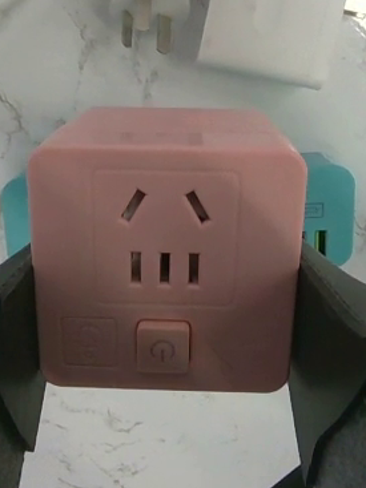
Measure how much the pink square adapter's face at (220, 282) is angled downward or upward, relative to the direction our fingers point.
38 deg up
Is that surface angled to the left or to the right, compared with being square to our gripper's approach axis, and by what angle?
1 deg left
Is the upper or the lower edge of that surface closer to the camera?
Upper
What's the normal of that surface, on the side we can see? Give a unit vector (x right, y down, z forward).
x=0.00, y=0.33, z=-0.94
